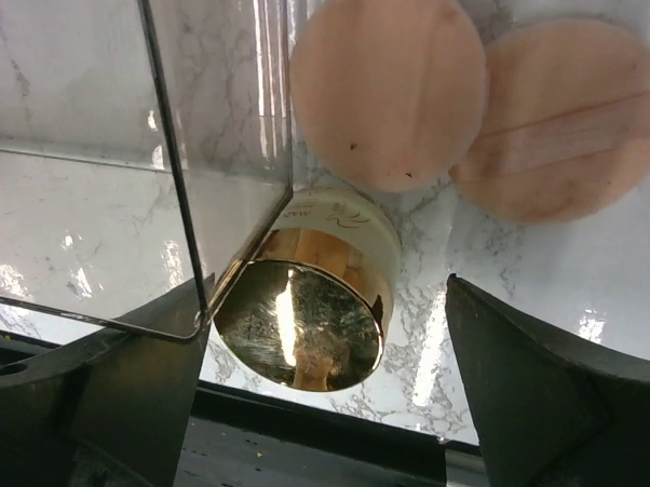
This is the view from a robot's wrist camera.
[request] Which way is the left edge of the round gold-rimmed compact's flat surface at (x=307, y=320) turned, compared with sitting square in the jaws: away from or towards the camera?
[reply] away from the camera
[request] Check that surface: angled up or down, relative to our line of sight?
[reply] down
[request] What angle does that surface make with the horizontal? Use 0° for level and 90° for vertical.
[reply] 4°
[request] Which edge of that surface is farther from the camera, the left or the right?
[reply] the left edge
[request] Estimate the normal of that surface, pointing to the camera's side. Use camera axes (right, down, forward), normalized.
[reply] [-0.20, 0.50, -0.84]
